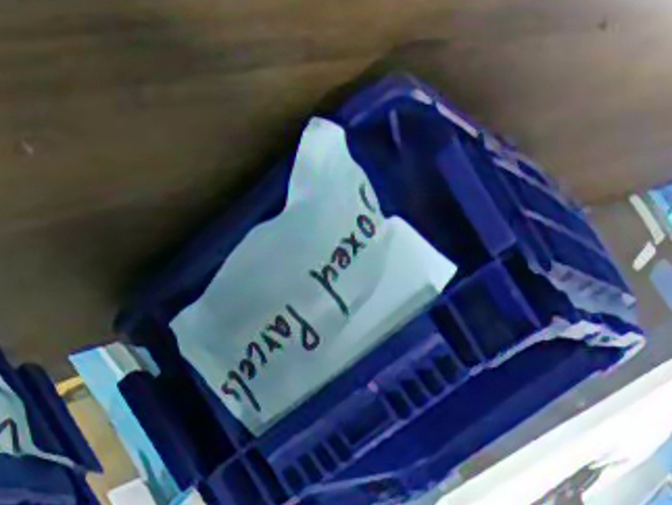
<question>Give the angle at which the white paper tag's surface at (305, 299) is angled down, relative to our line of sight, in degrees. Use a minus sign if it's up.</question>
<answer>8</answer>
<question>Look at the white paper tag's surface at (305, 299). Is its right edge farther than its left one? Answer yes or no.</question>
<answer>no</answer>
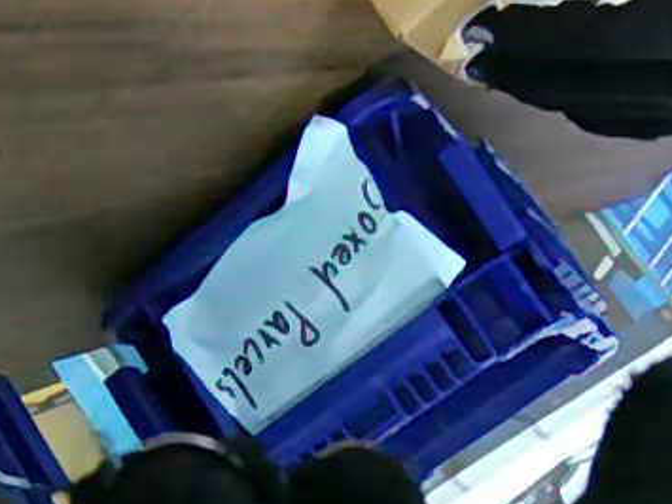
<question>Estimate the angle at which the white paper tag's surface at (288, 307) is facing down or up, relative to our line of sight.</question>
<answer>6° down</answer>
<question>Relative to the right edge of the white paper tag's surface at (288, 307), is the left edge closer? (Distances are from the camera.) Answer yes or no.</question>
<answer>no</answer>
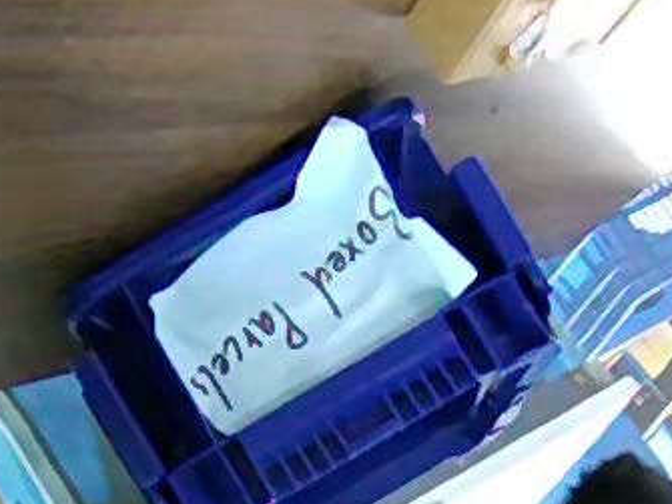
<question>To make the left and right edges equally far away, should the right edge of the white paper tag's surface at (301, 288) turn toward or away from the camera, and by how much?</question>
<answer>turn it 3° away from the camera</answer>
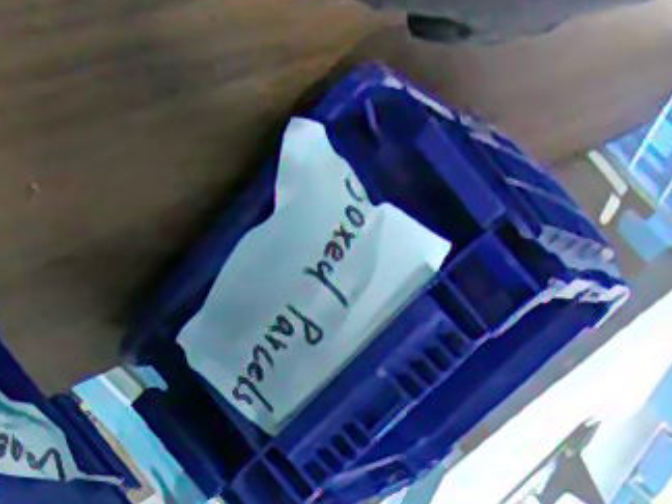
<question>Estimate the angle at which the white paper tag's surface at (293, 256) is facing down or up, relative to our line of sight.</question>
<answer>3° down</answer>
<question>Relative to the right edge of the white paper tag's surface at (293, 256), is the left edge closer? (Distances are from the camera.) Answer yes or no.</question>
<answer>no</answer>
